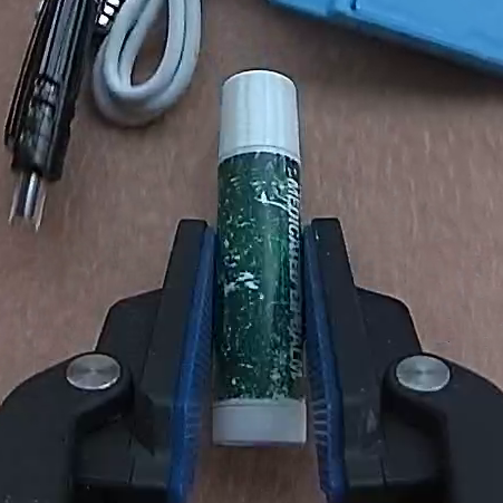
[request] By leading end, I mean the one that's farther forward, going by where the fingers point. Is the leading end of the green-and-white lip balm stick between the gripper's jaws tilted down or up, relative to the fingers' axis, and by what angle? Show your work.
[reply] Ends: upper x=258, y=69; lower x=259, y=447
Axis, lower to upper (right, down, forward): (0.00, -0.93, 0.38)
Fingers: (0.00, -0.51, 0.86)
Result: Up by 37°
